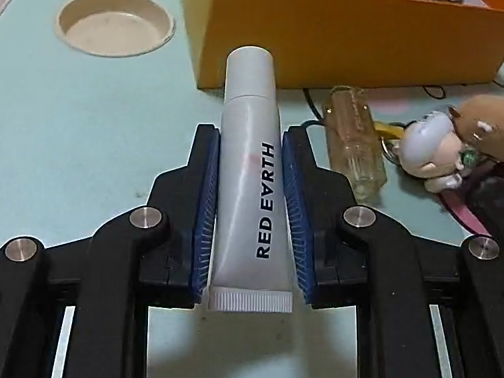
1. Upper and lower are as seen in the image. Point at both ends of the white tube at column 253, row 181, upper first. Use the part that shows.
column 252, row 47 and column 254, row 313
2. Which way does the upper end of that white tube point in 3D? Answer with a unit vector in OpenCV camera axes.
(-0.01, -0.88, 0.48)
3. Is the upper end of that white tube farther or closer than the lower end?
Farther
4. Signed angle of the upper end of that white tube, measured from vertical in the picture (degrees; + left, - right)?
1
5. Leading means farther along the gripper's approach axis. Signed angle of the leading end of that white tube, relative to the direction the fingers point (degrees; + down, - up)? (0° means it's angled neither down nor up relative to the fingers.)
-25
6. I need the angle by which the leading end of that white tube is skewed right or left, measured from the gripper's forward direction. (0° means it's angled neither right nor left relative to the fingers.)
0°
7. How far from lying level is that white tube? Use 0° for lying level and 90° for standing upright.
7°
